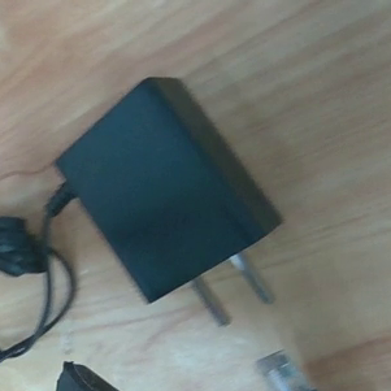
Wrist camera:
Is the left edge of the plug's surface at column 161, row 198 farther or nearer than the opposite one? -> Farther.
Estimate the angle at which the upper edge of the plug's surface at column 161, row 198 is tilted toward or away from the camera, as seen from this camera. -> 7 deg toward the camera.
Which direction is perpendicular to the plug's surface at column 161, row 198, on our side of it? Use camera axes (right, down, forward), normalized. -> (-0.30, 0.11, -0.95)
